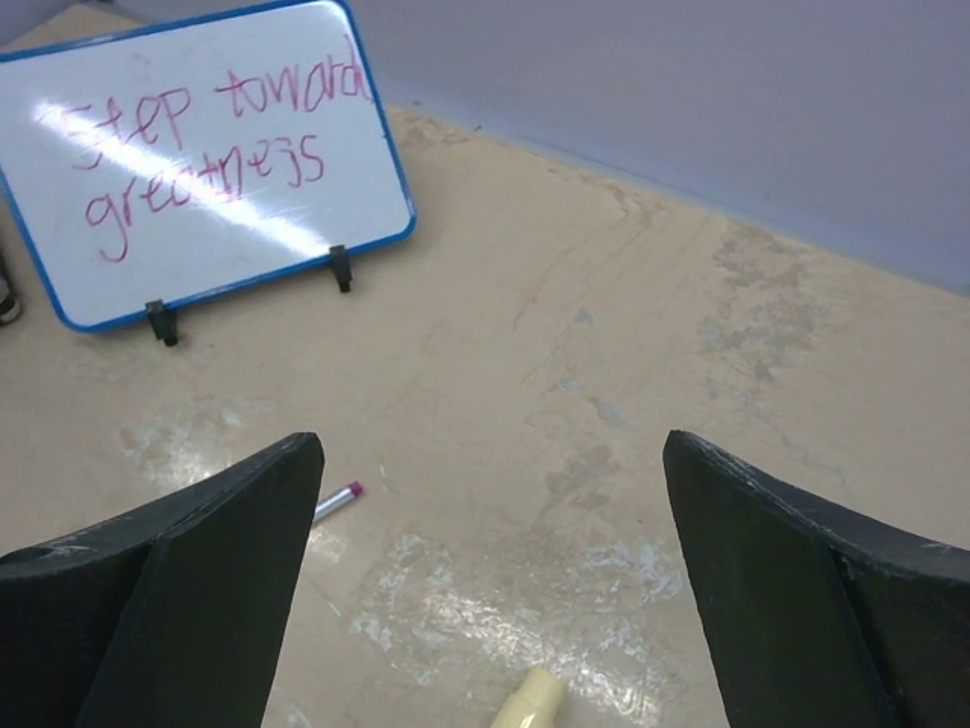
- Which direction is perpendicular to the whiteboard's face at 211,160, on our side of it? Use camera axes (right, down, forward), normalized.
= [0.24, 0.08, -0.97]
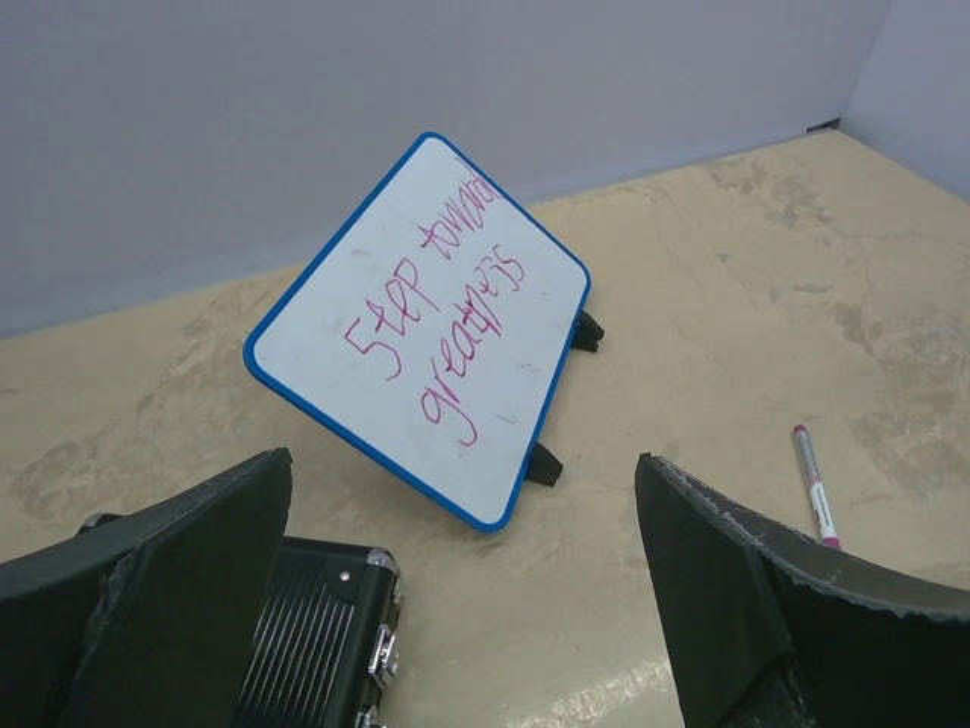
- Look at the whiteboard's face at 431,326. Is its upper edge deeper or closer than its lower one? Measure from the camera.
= deeper
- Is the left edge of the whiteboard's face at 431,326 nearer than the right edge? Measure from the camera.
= yes
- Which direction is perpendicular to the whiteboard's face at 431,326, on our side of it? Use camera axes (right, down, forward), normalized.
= [0.57, -0.38, -0.73]
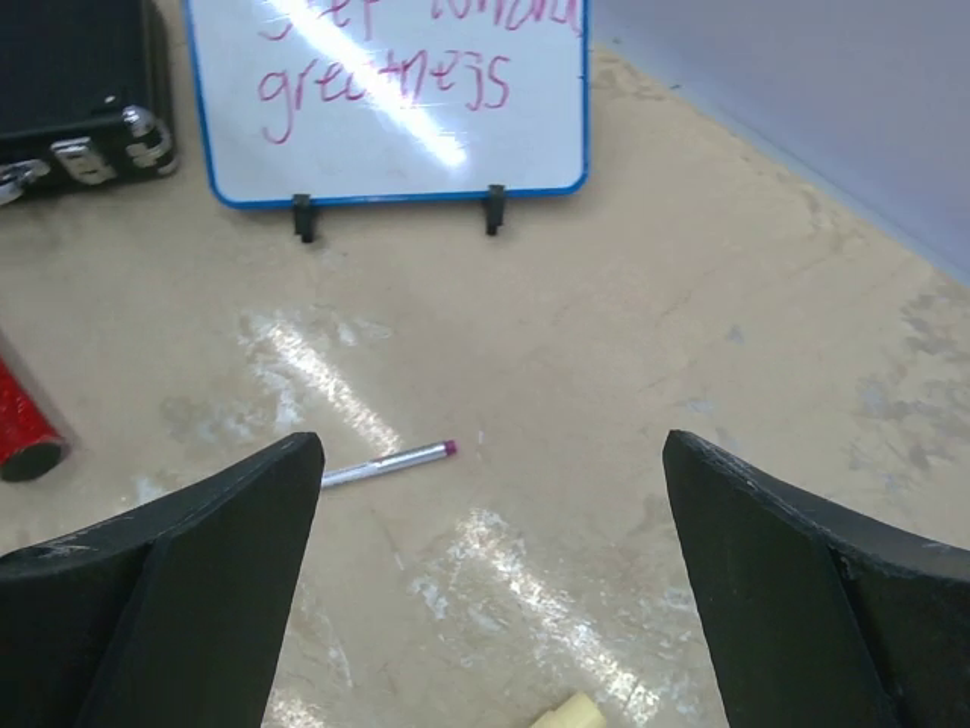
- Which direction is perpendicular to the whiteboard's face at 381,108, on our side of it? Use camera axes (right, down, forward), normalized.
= [0.06, 0.24, -0.97]
